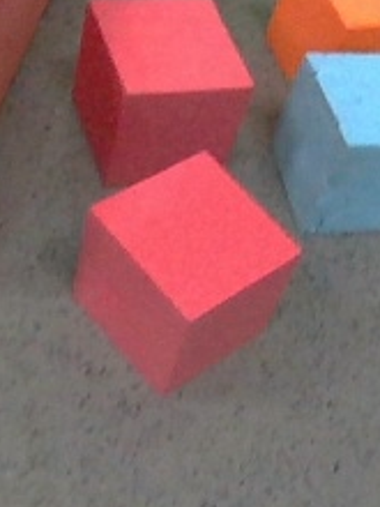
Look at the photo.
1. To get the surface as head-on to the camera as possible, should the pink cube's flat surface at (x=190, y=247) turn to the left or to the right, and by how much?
Turn it to the left by 17 degrees.
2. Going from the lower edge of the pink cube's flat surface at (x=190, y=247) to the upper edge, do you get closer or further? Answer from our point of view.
Further.
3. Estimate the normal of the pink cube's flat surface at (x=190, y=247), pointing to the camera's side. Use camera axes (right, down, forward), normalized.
(0.23, -0.60, -0.76)
